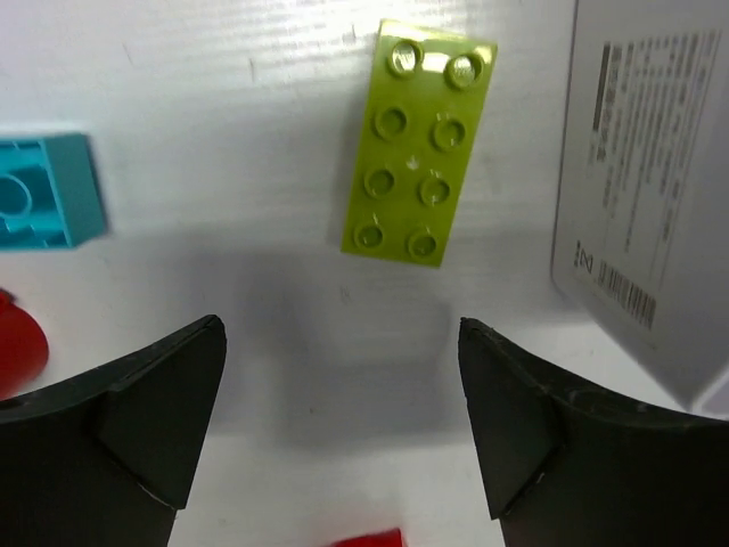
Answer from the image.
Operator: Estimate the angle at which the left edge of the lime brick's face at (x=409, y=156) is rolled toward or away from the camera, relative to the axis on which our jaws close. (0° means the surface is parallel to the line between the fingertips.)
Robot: 1 deg toward the camera
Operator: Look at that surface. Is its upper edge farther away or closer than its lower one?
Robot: closer
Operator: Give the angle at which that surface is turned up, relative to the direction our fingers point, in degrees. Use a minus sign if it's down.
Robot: 28
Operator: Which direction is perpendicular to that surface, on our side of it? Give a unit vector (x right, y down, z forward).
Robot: [0.02, 0.38, -0.92]
